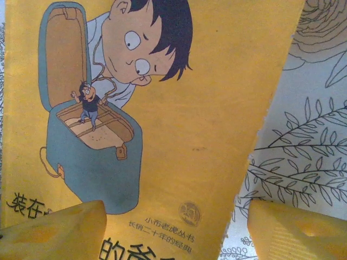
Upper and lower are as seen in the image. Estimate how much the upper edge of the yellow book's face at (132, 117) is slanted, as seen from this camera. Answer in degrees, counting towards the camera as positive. 5
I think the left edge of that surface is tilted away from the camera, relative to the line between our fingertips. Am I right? Yes.
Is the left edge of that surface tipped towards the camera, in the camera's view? No.
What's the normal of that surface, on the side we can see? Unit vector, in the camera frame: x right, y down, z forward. [-0.40, 0.11, -0.91]
